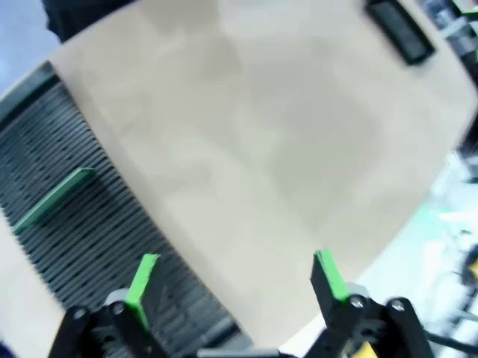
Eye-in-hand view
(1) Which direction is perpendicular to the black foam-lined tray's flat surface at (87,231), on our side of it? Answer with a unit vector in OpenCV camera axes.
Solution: (0.19, -0.13, -0.97)
